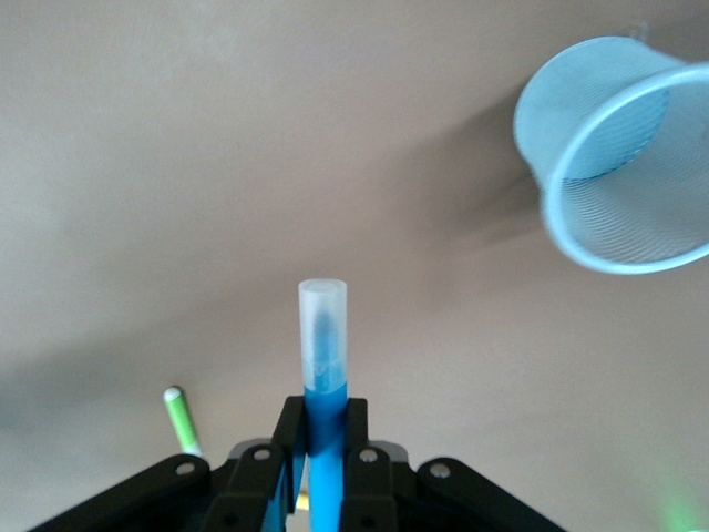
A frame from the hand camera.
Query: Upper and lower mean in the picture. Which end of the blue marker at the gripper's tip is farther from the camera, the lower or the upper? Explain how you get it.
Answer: Ends: lower [326, 531]; upper [325, 279]
Axis, upper to lower (right, down, forward): (-0.01, 0.97, 0.25)
Result: The lower end
